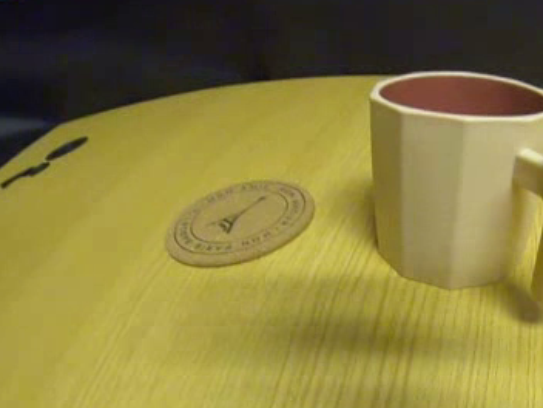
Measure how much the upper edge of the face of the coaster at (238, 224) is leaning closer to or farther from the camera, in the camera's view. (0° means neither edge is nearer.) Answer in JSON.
{"direction": "farther", "degrees": 55}
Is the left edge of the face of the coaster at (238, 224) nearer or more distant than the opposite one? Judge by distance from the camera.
More distant.
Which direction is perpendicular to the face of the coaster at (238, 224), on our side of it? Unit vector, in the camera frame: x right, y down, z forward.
[-0.23, -0.82, -0.53]
